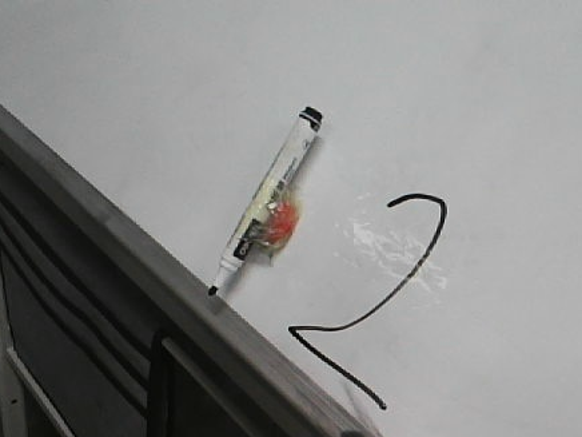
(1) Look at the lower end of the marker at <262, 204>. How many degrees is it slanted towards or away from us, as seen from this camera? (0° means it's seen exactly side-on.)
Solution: 1° towards us
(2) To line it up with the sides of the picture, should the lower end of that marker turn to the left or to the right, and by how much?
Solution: turn it 30° to the right
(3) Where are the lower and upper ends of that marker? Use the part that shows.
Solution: <210, 295> and <316, 110>
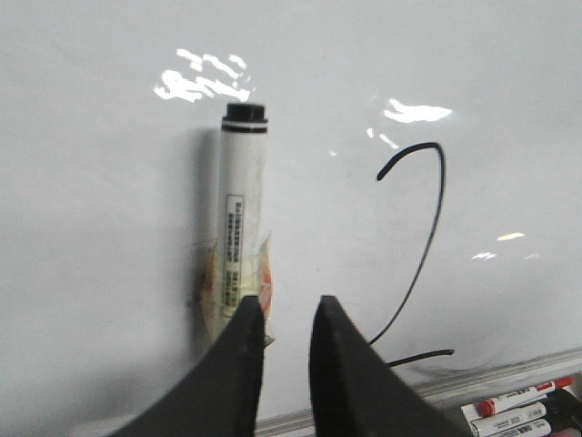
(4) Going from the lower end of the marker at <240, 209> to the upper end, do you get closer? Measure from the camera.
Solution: yes
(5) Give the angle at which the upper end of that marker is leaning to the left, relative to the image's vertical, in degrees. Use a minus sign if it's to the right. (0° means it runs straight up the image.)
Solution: -1
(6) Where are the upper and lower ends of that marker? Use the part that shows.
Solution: <241, 102> and <238, 317>
